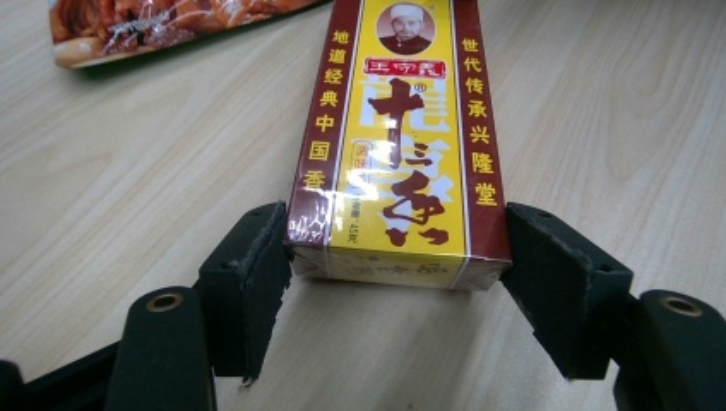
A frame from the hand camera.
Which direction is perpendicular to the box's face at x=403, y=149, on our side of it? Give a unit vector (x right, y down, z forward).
x=0.01, y=-0.50, z=-0.87
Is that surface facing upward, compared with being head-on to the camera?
yes
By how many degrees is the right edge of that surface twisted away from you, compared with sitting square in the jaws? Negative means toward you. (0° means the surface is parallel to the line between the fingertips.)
0
